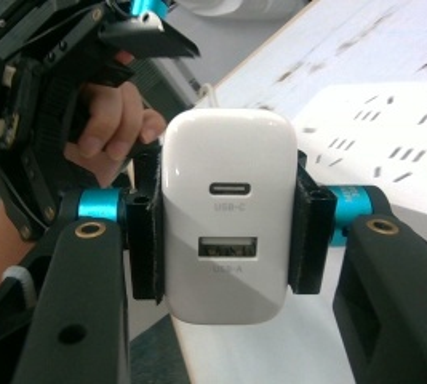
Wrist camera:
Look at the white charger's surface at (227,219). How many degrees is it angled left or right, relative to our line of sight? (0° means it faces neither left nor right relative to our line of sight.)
right by 3°
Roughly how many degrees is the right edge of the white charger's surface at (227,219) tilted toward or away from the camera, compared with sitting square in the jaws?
toward by 3°
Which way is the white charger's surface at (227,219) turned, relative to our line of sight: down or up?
down
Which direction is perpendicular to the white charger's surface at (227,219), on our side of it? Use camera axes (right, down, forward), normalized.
x=0.02, y=0.17, z=-0.98
